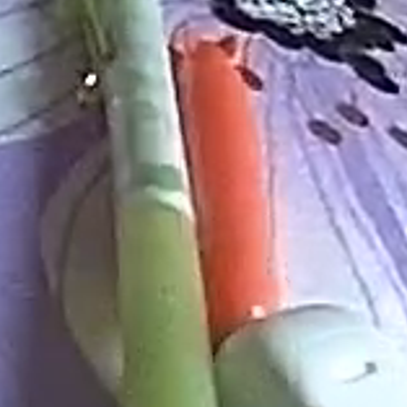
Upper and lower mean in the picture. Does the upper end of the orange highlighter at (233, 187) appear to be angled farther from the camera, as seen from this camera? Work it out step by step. Ends: upper (209, 27); lower (252, 348)
Axis, lower to upper (right, down, forward): x=-0.05, y=-0.61, z=0.79
Result: Yes.
